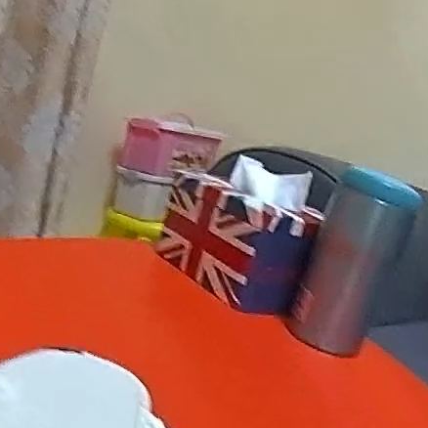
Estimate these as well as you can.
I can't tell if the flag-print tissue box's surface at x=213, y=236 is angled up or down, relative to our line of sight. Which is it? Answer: Up
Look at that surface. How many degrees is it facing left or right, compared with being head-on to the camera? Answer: Left by 57 degrees
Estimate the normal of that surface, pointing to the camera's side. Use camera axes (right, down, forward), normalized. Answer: x=-0.84, y=-0.11, z=-0.54
